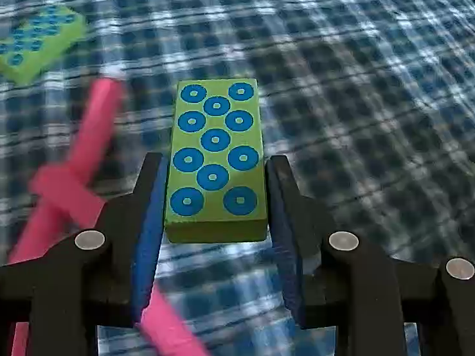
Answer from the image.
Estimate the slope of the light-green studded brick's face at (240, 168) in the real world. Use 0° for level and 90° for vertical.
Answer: 11°
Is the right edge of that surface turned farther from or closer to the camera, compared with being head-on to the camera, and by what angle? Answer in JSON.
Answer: {"direction": "closer", "degrees": 3}
